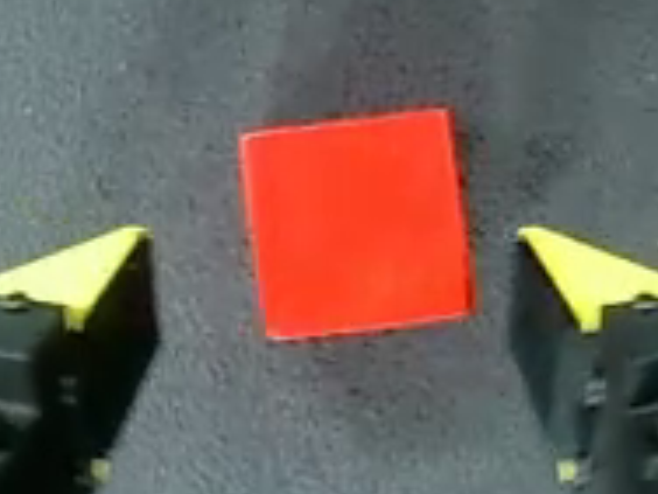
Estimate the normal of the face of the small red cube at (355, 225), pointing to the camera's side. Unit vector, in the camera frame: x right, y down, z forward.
(-0.02, 0.19, -0.98)
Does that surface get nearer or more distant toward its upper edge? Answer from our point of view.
Nearer
